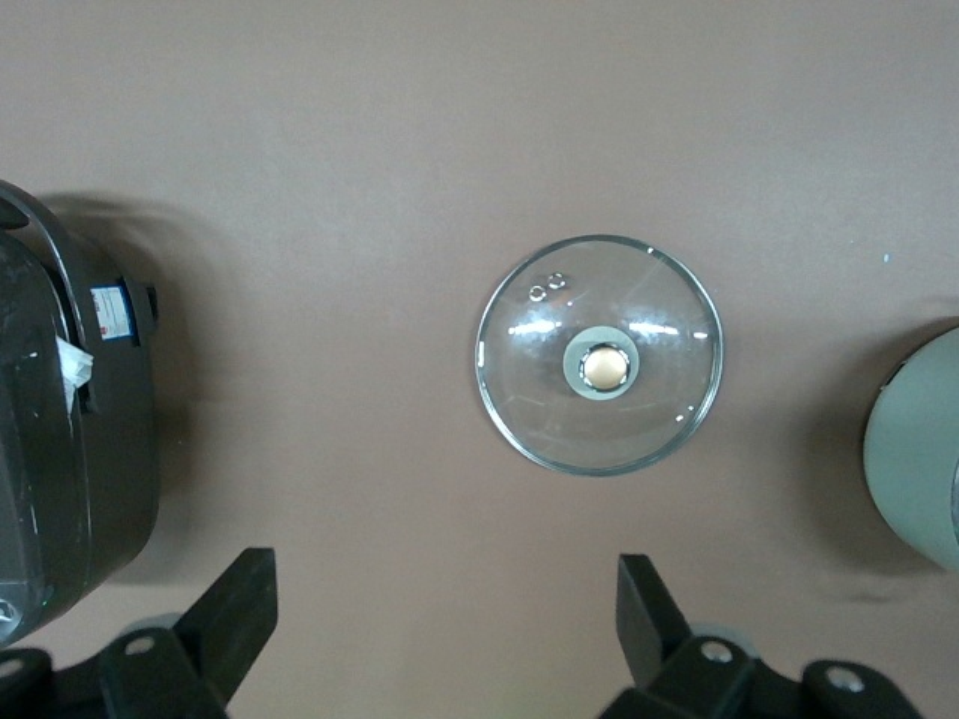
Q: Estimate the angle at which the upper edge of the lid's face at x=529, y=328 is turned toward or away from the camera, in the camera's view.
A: 5° toward
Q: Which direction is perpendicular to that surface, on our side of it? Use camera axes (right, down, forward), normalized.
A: x=-0.05, y=0.14, z=-0.99
